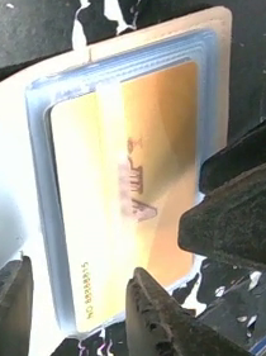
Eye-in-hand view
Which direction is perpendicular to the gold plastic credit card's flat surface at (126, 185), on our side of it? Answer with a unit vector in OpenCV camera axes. [0.59, 0.32, -0.74]
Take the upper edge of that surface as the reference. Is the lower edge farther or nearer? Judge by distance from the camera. farther
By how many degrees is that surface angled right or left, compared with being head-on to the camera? 38° right
